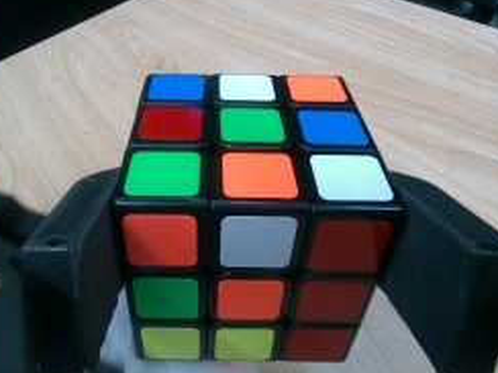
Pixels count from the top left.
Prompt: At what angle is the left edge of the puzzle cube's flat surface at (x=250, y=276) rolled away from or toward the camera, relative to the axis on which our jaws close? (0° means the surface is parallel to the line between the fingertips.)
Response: 0 deg

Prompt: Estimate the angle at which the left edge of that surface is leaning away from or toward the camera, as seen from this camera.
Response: Toward by 6 deg

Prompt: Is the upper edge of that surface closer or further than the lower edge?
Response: Closer

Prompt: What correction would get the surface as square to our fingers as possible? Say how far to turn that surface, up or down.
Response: Turn it up by 19 deg

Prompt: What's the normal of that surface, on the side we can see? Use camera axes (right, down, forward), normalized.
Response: (0.07, 0.61, -0.79)

